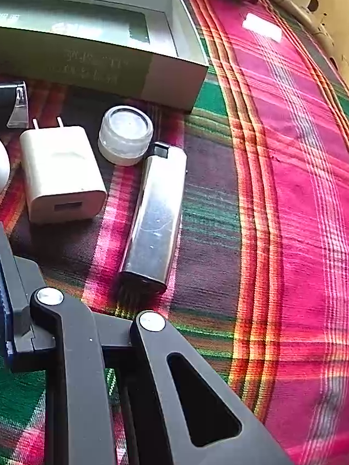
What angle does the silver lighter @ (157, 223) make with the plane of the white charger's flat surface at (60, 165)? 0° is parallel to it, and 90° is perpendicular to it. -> 2°
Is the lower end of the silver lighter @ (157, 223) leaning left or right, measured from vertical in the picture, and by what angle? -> 11° left
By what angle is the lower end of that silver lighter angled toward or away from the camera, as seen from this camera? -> 36° toward
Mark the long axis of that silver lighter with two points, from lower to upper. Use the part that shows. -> (137, 302) and (168, 143)
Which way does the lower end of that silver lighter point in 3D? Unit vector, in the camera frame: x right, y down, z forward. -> [-0.11, 0.83, -0.55]
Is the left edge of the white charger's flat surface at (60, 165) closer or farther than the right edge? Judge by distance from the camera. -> closer
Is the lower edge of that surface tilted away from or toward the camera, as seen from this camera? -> toward
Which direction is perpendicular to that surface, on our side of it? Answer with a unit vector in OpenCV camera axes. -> [0.39, -0.51, -0.77]
